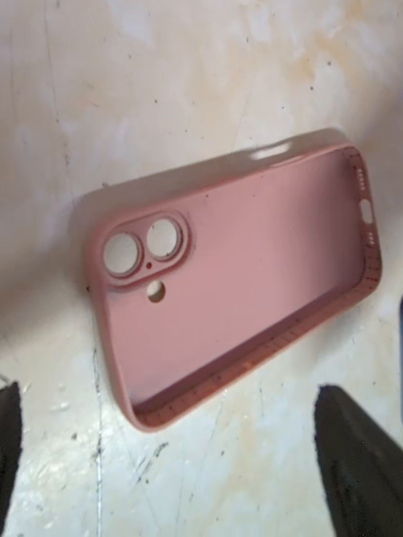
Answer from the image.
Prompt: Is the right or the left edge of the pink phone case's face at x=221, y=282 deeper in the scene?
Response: Right.

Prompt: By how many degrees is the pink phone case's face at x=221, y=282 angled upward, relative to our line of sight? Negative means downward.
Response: -11

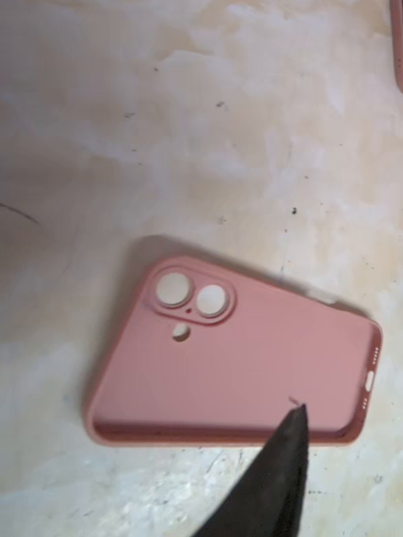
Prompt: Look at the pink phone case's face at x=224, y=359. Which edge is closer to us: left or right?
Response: Left.

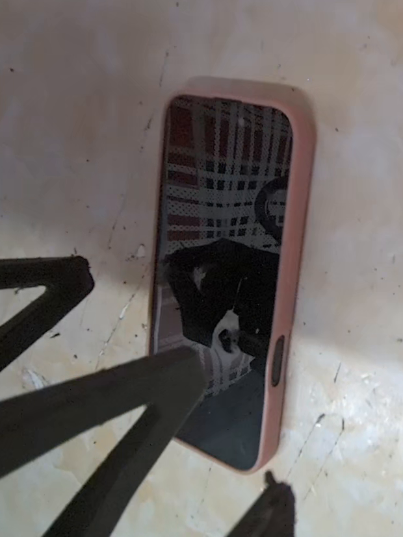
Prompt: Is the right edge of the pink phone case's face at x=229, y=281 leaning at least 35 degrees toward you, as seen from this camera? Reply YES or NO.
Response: YES

